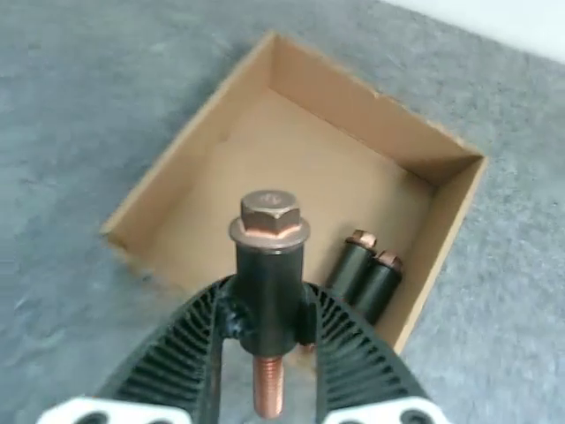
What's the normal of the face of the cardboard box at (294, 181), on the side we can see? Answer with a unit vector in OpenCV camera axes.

(0.11, -0.32, -0.94)

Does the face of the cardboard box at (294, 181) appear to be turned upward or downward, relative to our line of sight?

up

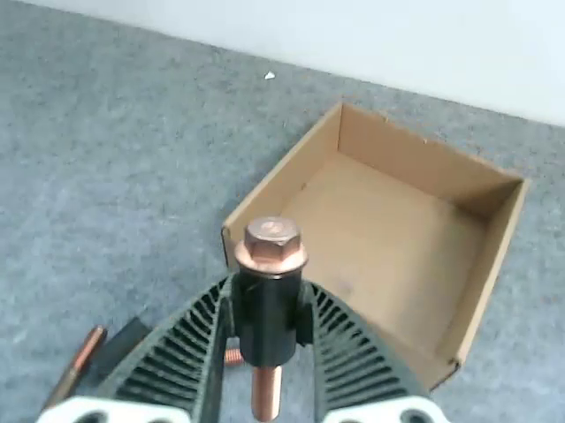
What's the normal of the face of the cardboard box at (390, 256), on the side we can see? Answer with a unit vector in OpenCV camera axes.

(0.03, -0.60, -0.80)

